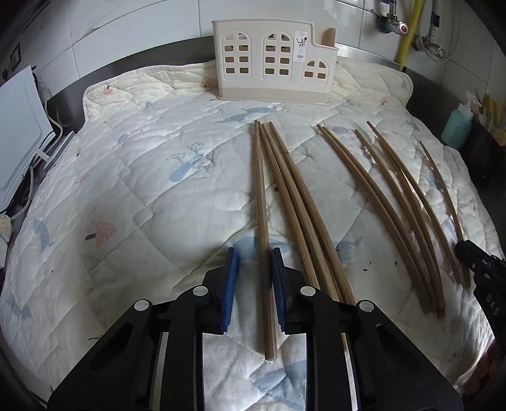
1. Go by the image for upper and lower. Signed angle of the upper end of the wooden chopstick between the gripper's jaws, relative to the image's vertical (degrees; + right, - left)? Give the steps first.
Ends: upper (254,120); lower (270,360)
Result: -4
